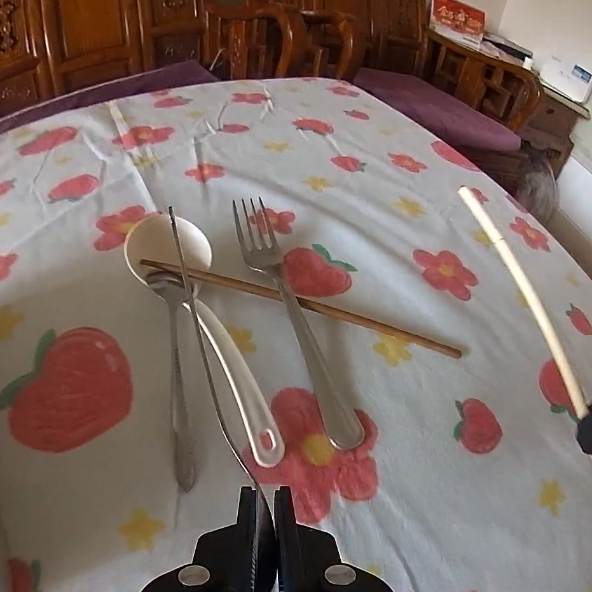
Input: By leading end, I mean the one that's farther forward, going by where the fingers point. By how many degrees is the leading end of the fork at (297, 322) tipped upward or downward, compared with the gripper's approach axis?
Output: 48 degrees up
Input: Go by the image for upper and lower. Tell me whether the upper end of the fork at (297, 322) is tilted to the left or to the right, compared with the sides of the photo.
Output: Left
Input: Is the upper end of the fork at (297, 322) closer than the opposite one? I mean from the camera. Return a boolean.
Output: False
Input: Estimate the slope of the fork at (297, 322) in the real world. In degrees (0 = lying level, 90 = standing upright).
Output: 0 degrees
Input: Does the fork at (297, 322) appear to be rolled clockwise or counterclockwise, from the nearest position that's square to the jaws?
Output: CCW
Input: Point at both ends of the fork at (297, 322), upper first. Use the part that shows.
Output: (237, 199) and (352, 448)
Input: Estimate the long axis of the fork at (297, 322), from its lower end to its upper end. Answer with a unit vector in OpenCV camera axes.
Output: x=-0.34, y=-0.71, z=0.61
